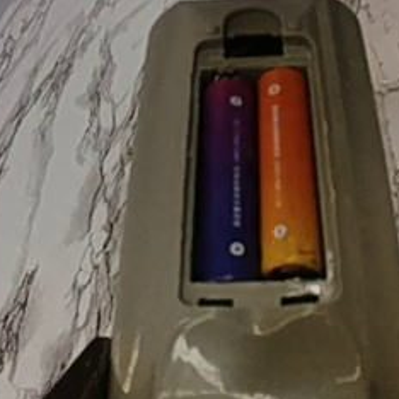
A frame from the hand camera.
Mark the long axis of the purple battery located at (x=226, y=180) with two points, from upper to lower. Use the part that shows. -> (x=230, y=76) and (x=223, y=283)
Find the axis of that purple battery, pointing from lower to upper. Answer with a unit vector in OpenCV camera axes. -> [0.06, -0.87, 0.49]
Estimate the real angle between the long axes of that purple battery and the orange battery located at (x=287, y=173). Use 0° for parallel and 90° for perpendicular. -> 2°.
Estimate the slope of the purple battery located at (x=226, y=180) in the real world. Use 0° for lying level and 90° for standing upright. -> 2°.
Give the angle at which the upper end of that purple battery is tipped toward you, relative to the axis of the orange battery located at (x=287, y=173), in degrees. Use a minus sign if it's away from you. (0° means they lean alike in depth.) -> 0
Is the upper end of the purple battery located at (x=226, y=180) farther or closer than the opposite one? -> Farther.
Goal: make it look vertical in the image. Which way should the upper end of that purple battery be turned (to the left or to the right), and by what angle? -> Turn it to the left by 2°.
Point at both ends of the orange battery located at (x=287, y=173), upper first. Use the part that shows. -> (x=278, y=70) and (x=295, y=277)
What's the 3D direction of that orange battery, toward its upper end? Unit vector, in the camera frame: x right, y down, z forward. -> [0.02, -0.87, 0.50]
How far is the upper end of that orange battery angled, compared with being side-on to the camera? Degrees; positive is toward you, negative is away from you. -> -34
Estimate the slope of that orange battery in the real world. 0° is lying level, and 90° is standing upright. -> 2°.
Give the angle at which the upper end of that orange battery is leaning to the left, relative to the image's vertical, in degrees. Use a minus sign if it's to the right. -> 5
